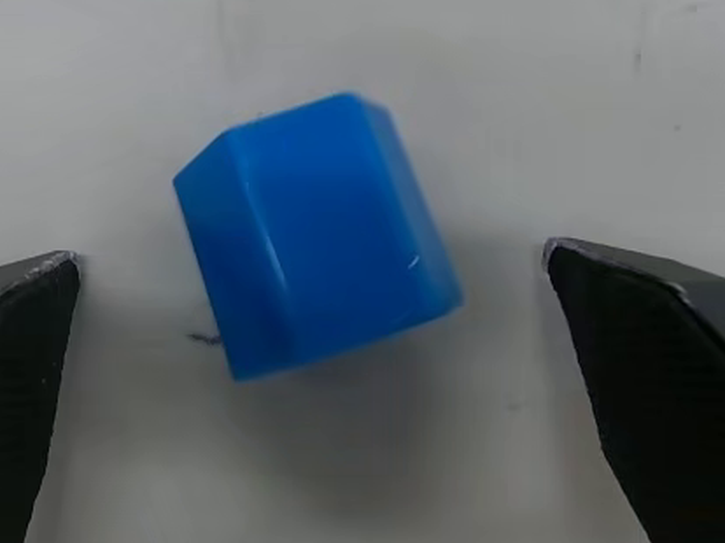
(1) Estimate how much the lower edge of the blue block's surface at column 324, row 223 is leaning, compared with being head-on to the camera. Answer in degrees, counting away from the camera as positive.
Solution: -14
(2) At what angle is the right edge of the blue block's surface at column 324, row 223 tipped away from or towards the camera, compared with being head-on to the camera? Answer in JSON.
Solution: {"direction": "away", "degrees": 2}
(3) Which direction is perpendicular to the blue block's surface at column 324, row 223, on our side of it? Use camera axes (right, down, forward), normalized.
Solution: x=0.10, y=-0.17, z=-0.98
